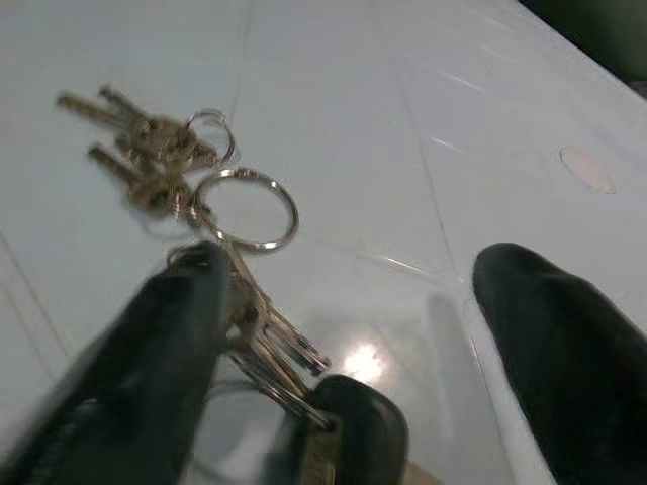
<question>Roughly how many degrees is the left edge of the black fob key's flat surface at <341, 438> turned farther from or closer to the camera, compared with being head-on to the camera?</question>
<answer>farther from the camera by 4°</answer>
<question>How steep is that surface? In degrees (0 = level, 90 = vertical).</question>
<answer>29°</answer>
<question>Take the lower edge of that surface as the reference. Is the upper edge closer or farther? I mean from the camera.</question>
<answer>farther</answer>
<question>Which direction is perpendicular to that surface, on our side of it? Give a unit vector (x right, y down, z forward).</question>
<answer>(-0.09, -0.76, -0.64)</answer>
